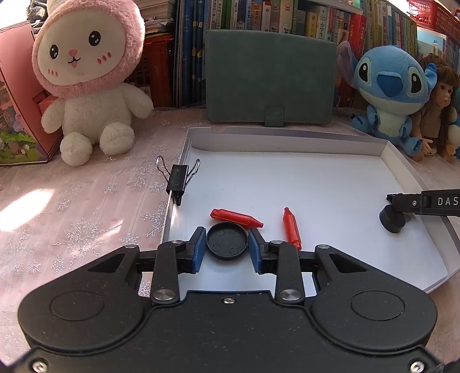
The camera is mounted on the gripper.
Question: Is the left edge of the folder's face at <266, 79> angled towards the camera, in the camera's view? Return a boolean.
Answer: True

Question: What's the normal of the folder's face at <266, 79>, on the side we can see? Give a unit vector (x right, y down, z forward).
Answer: x=0.08, y=0.50, z=-0.86

